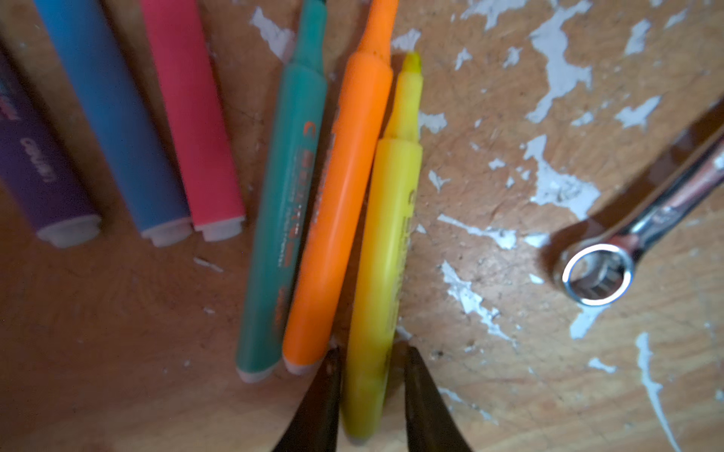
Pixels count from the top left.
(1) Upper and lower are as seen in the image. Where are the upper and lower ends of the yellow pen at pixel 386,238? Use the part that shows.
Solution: 415,52 and 356,442
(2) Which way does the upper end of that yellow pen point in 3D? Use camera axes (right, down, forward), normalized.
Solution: (0.15, -0.98, -0.09)
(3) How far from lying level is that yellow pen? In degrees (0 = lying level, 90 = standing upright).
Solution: 3°.
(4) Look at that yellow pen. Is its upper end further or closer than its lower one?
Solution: Closer.
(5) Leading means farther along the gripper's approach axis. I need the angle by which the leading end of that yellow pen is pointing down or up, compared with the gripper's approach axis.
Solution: 67° up.
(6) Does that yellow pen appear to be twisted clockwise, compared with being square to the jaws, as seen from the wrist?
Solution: Yes.
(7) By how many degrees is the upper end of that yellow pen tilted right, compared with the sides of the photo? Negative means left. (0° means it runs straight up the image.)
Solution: 9
